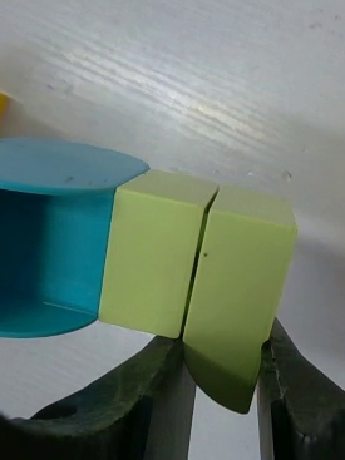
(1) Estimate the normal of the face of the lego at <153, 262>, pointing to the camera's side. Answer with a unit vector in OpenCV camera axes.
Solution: (-0.12, 0.23, -0.96)
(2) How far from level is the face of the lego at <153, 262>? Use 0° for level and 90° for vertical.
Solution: 12°.
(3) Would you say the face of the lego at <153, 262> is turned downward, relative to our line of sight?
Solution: Yes.
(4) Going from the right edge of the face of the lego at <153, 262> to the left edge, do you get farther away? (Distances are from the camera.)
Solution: Yes.
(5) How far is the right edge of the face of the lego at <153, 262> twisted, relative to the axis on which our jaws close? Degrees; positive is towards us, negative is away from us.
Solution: -2
